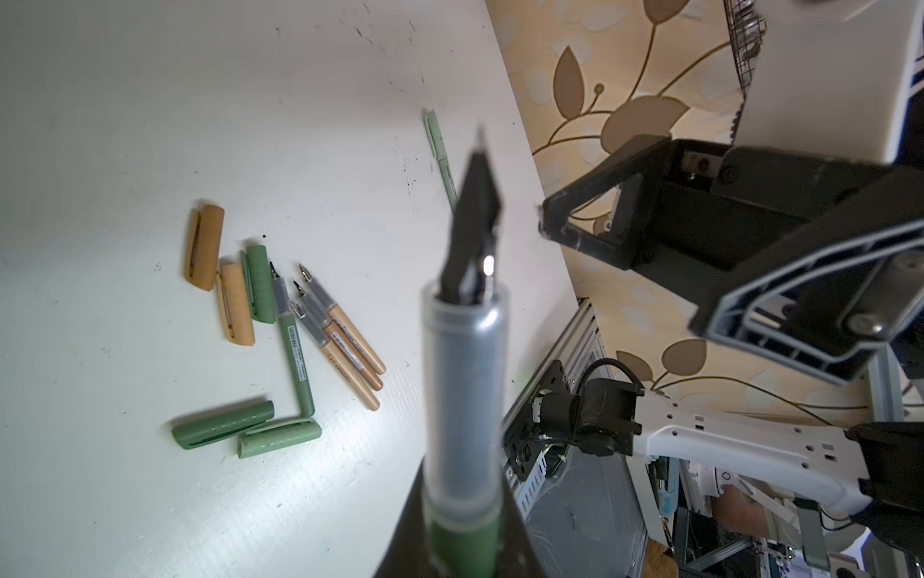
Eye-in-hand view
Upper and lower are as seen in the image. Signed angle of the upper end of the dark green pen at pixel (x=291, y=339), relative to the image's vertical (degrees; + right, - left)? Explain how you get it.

Ends: upper (x=273, y=261); lower (x=309, y=416)
Result: -13

